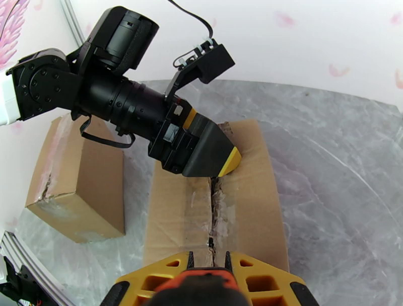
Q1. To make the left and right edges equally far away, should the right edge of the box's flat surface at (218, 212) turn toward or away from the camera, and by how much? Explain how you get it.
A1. Normal (right, down, forward): [-0.17, -0.65, -0.74]
Result: Turn it 7 deg away from the camera.

